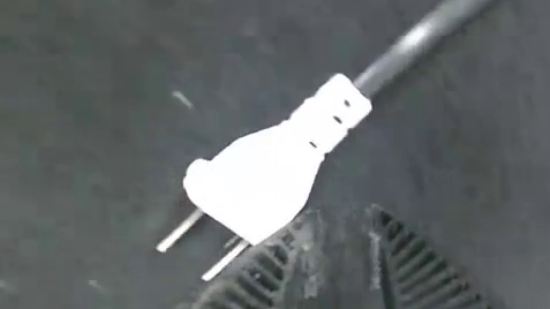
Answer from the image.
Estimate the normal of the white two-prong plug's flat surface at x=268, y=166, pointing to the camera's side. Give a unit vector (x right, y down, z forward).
x=0.16, y=0.22, z=-0.96
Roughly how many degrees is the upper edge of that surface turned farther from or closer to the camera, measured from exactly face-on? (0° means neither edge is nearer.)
closer to the camera by 14 degrees
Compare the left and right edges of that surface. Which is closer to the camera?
the left edge
